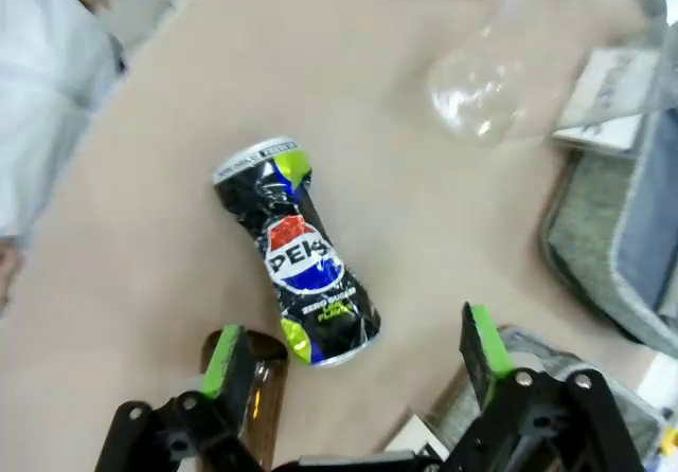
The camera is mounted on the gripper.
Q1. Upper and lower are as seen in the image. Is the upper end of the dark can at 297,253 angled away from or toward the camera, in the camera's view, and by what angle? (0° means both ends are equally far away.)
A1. 9° toward

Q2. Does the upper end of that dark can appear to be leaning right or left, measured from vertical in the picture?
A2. left

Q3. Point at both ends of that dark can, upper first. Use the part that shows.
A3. 252,146 and 344,359

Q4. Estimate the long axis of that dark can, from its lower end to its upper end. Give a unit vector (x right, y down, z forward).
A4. [-0.38, -0.92, -0.14]

